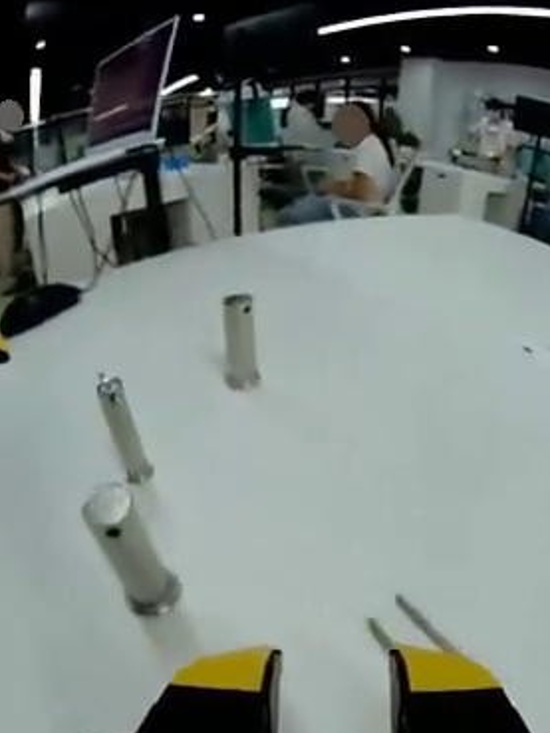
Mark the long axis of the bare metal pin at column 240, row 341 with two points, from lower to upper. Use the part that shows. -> column 244, row 388 and column 237, row 294
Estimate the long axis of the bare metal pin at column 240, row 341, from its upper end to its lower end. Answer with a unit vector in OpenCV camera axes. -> x=0.03, y=0.86, z=0.51
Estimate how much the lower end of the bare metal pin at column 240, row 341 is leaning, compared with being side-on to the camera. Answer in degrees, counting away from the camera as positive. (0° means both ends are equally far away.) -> 28
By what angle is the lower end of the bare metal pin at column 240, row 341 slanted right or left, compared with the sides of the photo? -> 4° right
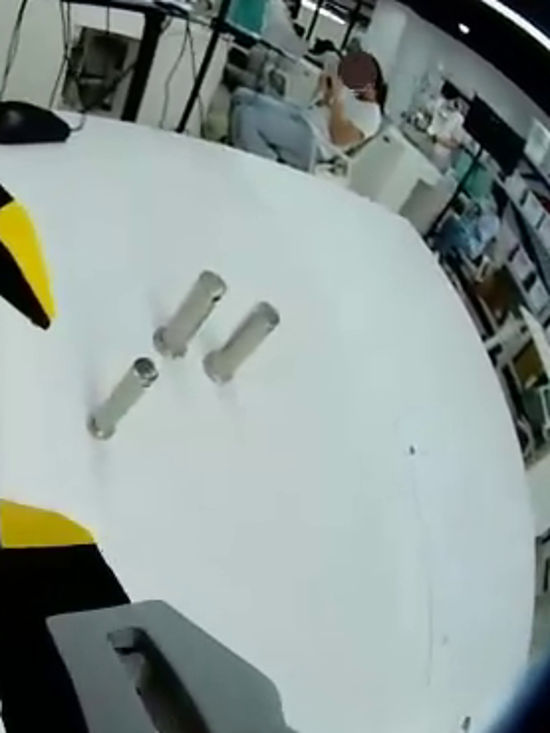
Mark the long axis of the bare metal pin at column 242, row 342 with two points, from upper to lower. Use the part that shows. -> column 273, row 307 and column 210, row 377
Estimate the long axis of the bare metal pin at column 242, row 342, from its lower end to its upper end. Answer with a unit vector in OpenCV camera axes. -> x=0.62, y=-0.53, z=-0.58
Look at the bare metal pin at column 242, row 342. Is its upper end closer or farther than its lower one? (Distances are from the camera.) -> closer
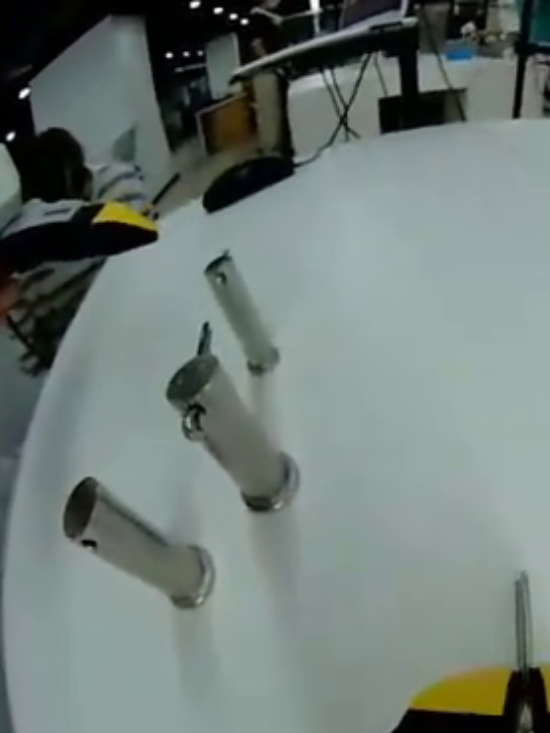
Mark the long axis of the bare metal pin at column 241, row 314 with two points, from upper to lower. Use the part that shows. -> column 216, row 257 and column 269, row 370
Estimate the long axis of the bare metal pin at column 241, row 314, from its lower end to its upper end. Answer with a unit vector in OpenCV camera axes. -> x=-0.39, y=-0.69, z=-0.61
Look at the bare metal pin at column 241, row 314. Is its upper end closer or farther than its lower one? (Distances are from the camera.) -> closer
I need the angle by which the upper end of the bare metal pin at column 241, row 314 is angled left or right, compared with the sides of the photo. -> 25° left
